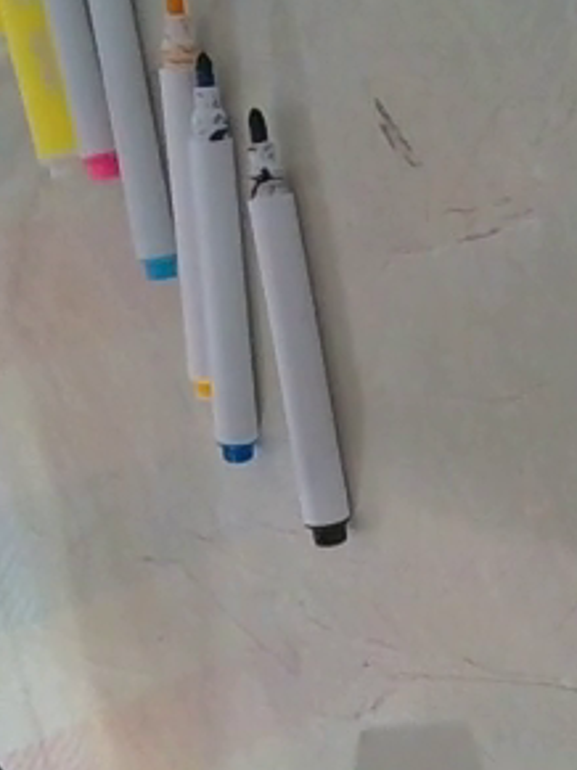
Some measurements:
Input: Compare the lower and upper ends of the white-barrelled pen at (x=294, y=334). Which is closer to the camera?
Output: The upper end
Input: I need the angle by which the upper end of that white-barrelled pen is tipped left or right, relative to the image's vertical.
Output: Left by 10 deg
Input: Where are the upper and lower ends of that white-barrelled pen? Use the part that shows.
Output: (x=256, y=109) and (x=331, y=546)
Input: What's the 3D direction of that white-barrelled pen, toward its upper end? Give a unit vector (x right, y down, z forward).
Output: x=-0.17, y=-0.97, z=-0.19
